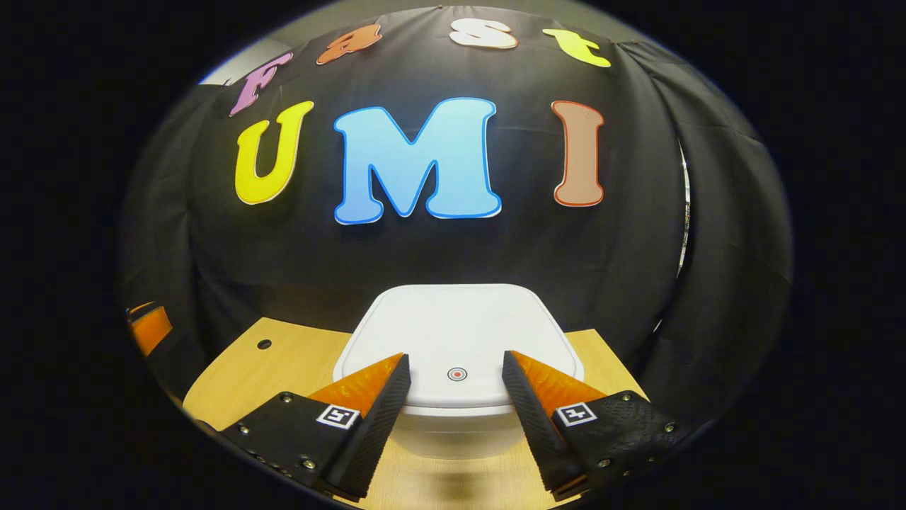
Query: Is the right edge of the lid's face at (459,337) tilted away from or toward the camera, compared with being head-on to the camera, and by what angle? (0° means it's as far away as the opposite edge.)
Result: 0°
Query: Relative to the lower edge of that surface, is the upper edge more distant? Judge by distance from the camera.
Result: yes
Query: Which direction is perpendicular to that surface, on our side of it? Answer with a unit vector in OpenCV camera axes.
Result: [-0.01, -0.95, -0.31]
